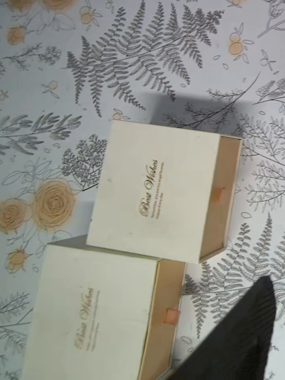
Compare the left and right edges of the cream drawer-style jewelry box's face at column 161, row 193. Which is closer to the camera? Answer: right
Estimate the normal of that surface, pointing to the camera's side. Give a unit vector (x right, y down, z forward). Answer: [-0.67, 0.04, -0.74]
